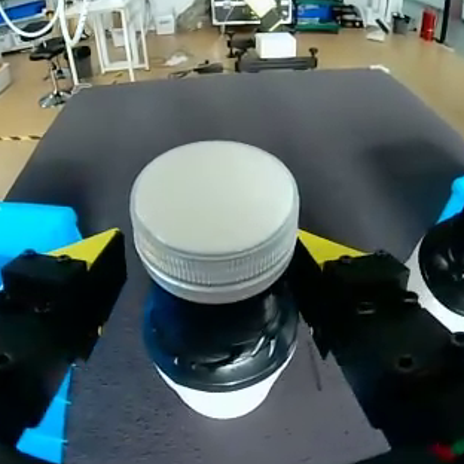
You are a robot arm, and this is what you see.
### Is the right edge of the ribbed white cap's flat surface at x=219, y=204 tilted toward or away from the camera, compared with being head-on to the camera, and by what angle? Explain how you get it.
Normal (right, down, forward): [0.06, -0.51, -0.86]
Result: away from the camera by 2°

